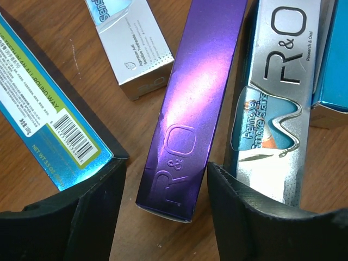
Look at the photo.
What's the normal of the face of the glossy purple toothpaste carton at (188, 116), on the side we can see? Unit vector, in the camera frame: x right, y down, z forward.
[-0.05, -0.12, -0.99]
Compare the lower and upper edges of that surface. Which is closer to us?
lower
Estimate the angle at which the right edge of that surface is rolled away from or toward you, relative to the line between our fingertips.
toward by 3 degrees
